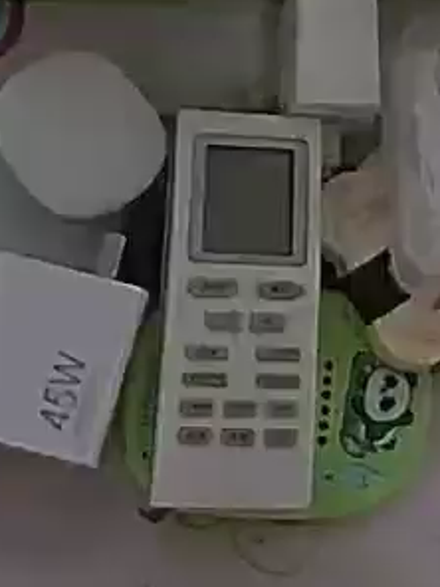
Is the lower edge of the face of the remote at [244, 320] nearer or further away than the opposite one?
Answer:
nearer
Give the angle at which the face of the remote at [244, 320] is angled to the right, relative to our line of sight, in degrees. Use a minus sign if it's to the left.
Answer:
13
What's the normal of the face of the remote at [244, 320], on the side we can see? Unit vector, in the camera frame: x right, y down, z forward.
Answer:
[0.20, -0.19, -0.96]
